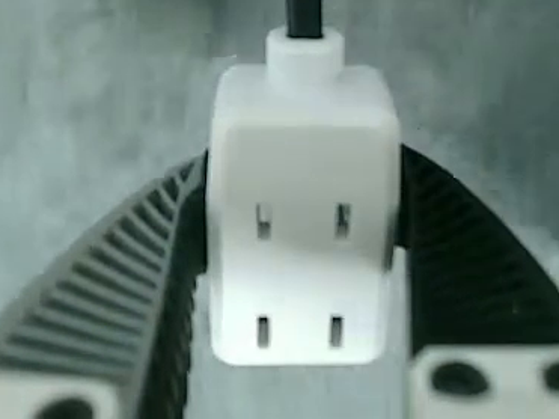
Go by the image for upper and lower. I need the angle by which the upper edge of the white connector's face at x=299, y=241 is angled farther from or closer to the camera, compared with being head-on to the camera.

Closer to the camera by 32°

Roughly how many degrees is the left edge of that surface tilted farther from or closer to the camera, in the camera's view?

Farther from the camera by 1°

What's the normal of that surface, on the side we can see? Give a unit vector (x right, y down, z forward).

(-0.04, 0.49, -0.87)

